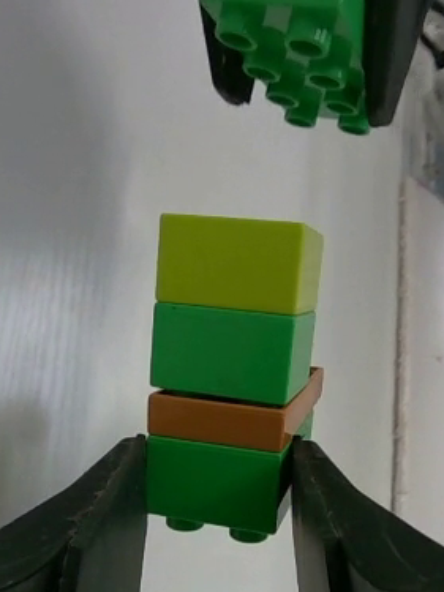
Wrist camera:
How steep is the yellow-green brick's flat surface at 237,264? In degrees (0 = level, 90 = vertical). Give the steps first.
Normal (right, down, forward): [-0.25, -0.02, -0.97]
Up: [0.67, -0.21, -0.71]
Result: 58 degrees
